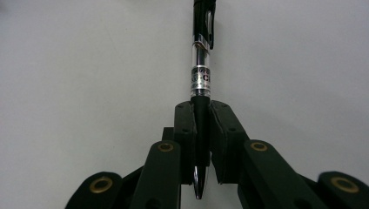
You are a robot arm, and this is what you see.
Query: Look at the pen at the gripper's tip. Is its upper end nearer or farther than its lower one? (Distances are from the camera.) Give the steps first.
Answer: Ends: upper (202, 0); lower (201, 199)
Axis, lower to upper (right, down, forward): (0.03, -0.97, 0.25)
Result: Farther.
